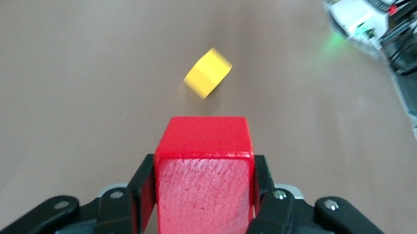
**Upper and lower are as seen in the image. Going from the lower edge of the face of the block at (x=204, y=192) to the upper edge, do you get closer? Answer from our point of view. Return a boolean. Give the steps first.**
Normal (right, down, forward): (-0.02, 0.24, -0.97)
Result: True

